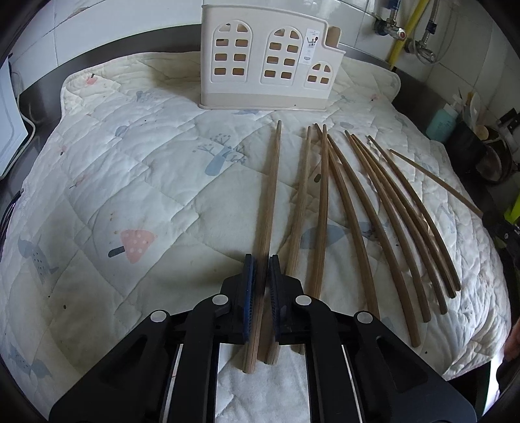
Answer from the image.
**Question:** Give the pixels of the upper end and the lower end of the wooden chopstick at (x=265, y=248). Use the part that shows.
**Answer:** (x=279, y=120) and (x=249, y=373)

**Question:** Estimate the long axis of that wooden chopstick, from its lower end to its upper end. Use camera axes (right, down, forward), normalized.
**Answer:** x=0.12, y=-0.81, z=0.58

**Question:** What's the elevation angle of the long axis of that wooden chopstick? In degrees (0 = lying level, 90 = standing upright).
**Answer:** 0°

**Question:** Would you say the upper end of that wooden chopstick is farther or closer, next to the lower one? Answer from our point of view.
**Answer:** farther

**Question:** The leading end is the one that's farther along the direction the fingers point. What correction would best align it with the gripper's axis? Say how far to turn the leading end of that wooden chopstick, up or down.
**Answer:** turn it 39° down

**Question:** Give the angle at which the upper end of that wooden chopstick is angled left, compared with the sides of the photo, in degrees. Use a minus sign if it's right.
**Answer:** -7

